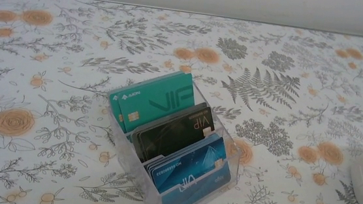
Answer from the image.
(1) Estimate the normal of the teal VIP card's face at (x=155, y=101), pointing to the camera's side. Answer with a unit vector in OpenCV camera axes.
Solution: x=0.55, y=0.14, z=-0.82
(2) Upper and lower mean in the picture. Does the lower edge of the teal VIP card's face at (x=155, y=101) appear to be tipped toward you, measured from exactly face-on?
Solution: nope
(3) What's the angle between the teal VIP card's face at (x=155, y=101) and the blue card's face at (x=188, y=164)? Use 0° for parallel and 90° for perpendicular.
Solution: 6 degrees
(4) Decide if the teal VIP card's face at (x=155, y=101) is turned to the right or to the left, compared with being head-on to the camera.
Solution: to the right
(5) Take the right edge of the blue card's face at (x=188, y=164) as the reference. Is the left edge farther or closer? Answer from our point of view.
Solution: closer
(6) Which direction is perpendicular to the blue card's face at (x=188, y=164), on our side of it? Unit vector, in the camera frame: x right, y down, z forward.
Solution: x=0.52, y=0.05, z=-0.85
